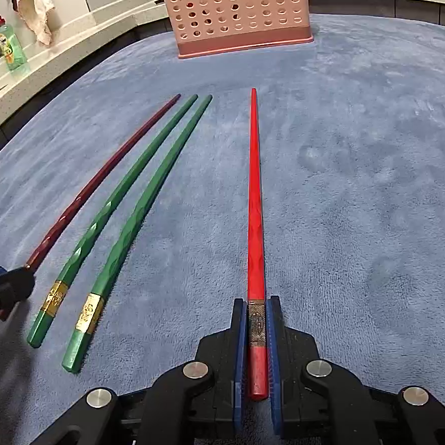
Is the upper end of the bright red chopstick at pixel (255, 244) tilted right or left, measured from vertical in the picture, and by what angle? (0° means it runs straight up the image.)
1° left
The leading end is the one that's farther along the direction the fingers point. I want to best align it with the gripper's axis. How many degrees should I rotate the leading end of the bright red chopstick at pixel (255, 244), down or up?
turn it 33° down
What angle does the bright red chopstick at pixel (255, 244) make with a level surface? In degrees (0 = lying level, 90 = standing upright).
2°
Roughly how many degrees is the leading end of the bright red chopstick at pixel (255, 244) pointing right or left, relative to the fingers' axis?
1° left
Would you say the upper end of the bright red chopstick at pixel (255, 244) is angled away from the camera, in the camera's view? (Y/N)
Y
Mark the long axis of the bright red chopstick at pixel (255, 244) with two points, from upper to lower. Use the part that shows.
(253, 88) and (258, 399)
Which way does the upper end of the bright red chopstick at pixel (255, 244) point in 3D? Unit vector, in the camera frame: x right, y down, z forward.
(0.06, -0.72, 0.69)
